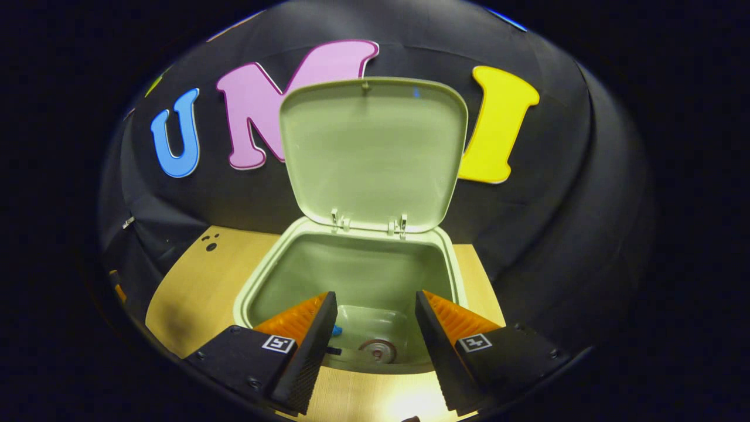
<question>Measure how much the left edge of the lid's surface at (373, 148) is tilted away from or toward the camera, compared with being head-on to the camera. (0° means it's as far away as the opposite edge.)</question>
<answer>Away from the camera by 8°.</answer>
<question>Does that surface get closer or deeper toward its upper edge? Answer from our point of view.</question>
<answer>Closer.</answer>
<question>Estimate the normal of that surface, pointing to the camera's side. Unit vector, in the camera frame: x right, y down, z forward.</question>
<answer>(-0.13, 0.59, -0.80)</answer>
